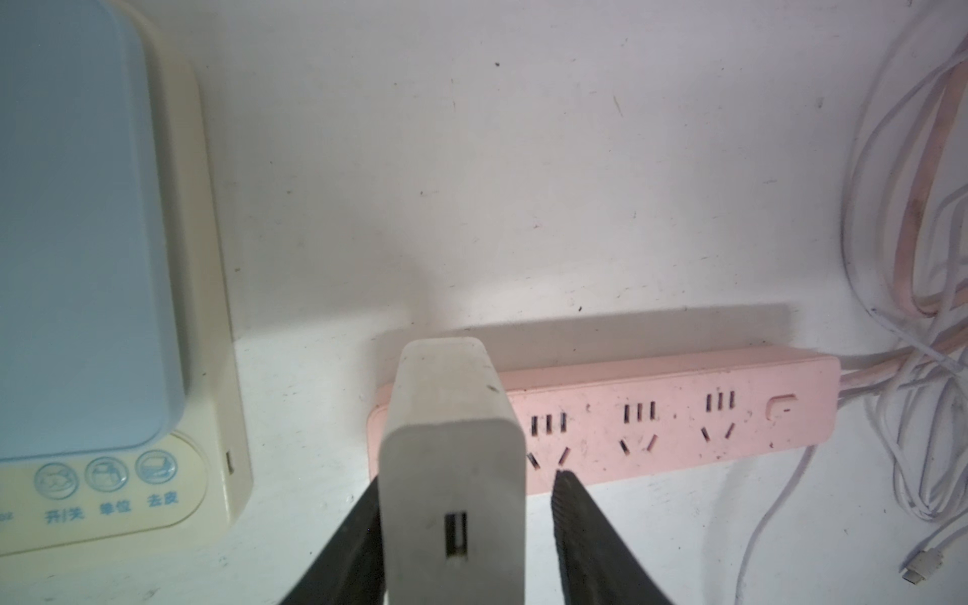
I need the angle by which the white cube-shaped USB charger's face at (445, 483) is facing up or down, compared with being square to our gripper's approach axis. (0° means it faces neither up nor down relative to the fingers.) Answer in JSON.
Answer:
{"direction": "up", "degrees": 17}
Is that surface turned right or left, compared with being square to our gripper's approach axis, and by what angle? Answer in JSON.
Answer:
{"direction": "right", "degrees": 10}
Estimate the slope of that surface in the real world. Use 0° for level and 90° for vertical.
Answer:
3 degrees
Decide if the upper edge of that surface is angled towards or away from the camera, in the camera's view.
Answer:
towards
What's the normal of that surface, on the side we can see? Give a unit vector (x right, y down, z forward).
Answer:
[0.18, 0.18, -0.97]
